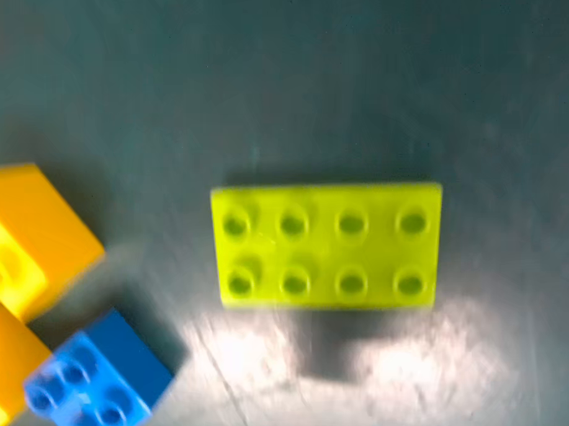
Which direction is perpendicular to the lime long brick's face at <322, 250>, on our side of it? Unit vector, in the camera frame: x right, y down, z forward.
(-0.13, 0.06, -0.99)
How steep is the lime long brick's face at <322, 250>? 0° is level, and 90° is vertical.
4°.
